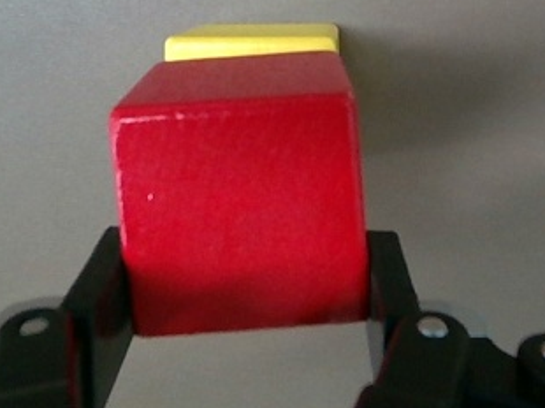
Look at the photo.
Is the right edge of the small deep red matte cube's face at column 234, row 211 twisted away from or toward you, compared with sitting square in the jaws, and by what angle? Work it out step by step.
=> Normal (right, down, forward): (-0.05, 0.34, -0.94)
Line between the fingertips: (1.00, -0.01, -0.04)
Result: Toward by 1°
